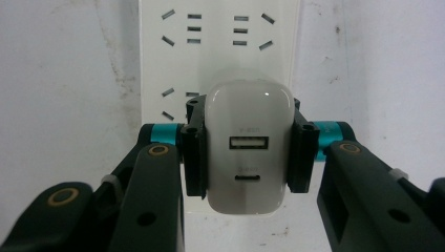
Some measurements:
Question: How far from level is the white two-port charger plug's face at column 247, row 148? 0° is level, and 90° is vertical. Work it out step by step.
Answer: Normal (right, down, forward): x=-0.01, y=0.26, z=-0.97
Up: x=-0.03, y=0.21, z=-0.98
Result: 3 deg

